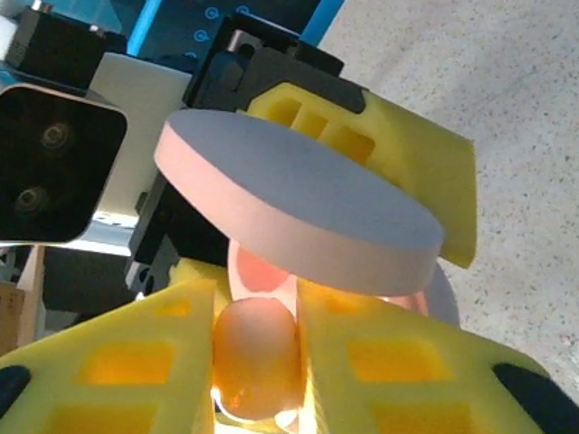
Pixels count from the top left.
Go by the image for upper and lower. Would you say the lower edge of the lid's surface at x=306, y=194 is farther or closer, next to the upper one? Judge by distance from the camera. closer
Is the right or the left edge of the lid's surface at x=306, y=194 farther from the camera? right
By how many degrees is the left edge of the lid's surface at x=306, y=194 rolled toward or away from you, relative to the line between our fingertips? 17° toward
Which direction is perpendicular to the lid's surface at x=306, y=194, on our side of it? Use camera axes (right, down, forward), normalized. (0.30, -0.85, -0.44)
